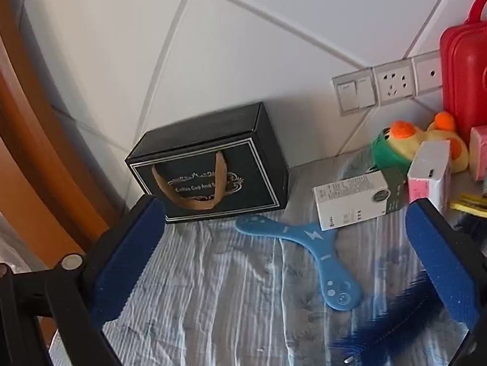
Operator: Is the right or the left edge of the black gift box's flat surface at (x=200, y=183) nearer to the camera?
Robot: Right.
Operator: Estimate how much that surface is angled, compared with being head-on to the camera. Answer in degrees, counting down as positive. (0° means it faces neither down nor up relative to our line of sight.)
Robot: 39
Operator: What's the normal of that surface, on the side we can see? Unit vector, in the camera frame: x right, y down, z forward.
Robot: (-0.13, 0.62, -0.78)
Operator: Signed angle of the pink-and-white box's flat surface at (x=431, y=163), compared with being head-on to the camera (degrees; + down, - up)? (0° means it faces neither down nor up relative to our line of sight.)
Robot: -49
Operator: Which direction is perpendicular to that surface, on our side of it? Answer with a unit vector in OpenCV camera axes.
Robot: (-0.36, -0.74, -0.57)
